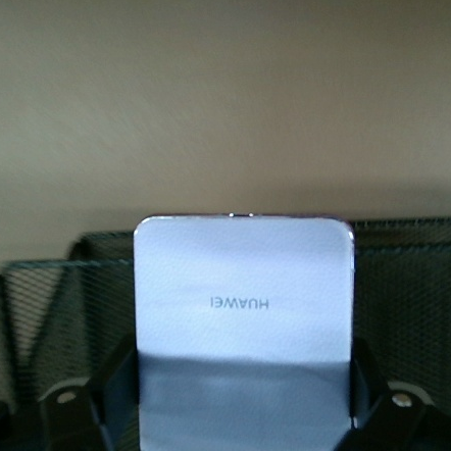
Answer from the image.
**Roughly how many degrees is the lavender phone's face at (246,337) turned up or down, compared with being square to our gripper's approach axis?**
up by 6°

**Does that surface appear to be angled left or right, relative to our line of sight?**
left

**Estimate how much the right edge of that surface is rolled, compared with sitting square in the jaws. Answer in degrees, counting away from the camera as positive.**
-6

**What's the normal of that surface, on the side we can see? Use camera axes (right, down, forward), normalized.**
x=-0.21, y=0.06, z=-0.97

